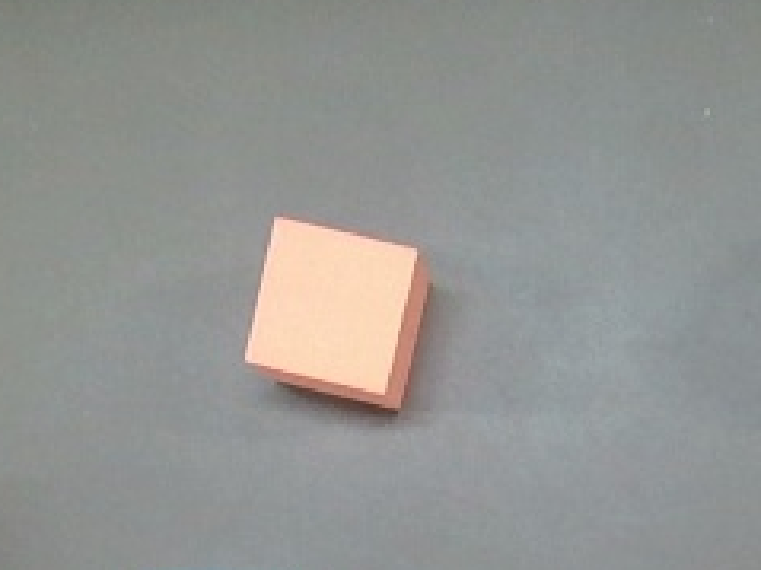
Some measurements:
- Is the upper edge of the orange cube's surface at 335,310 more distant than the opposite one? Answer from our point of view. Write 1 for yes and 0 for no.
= 1
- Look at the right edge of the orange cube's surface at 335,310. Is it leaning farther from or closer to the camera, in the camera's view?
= Closer to the camera
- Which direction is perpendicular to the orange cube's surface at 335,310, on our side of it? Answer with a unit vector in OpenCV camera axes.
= x=-0.14, y=-0.21, z=-0.97
